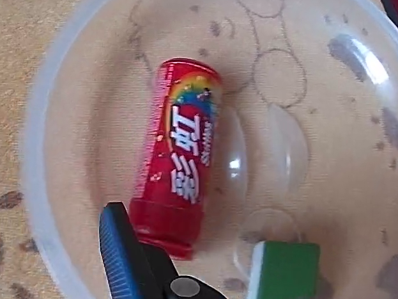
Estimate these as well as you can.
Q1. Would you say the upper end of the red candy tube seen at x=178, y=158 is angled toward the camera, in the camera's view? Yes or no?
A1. no

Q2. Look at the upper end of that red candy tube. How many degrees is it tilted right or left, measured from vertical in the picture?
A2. 11° right

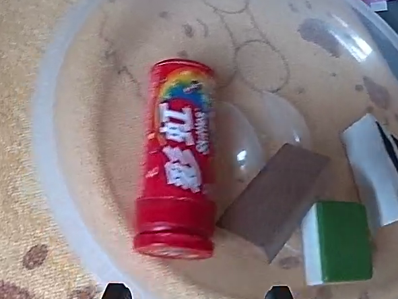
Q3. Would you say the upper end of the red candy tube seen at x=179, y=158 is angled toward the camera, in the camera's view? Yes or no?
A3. no

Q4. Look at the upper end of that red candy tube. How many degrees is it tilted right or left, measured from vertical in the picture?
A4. 3° right

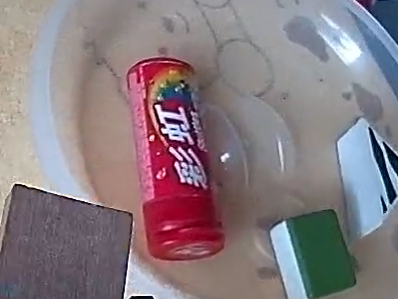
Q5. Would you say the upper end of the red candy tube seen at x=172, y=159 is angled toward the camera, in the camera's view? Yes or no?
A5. no

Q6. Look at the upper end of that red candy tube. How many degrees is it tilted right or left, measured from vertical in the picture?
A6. 8° left

